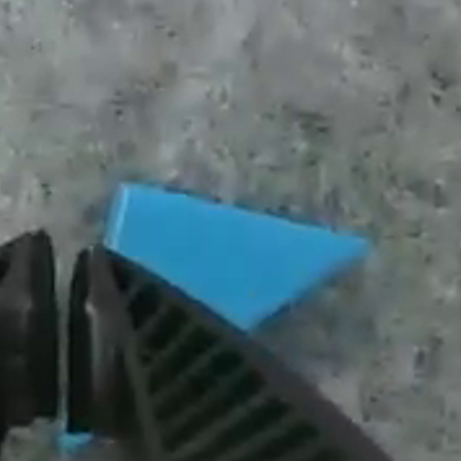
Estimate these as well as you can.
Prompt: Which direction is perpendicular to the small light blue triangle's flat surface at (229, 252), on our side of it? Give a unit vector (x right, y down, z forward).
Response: [0.25, -0.12, -0.96]

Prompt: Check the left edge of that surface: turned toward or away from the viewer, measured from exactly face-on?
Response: Toward.

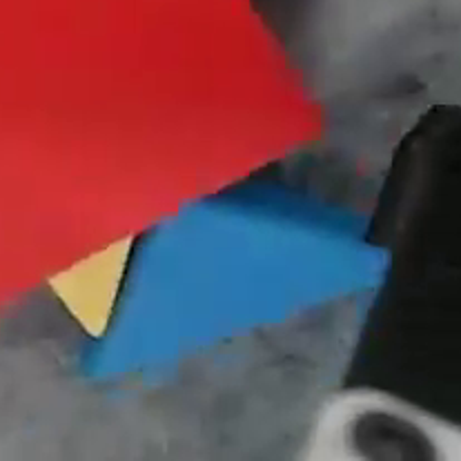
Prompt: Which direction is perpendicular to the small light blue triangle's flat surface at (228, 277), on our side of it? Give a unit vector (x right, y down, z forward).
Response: [0.19, 0.62, -0.76]

